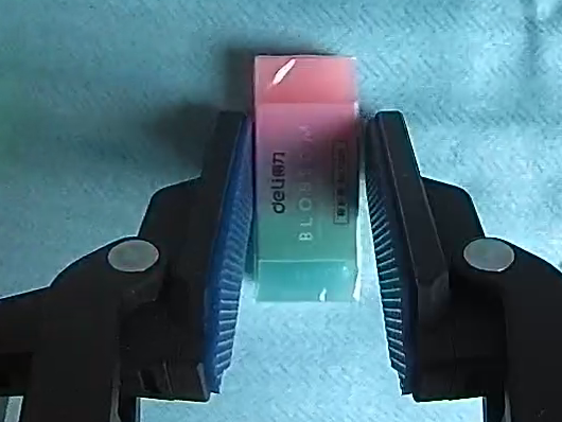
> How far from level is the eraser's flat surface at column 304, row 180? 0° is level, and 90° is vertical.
1°.
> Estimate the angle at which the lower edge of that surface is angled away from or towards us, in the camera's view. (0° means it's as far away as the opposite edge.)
Away by 7°.
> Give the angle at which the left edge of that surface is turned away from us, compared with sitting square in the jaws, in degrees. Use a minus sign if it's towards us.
0
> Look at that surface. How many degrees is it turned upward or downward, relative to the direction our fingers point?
Up by 27°.
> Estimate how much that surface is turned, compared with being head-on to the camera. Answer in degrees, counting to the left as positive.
1
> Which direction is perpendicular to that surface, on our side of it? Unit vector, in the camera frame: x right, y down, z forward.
(-0.05, 0.16, -0.99)
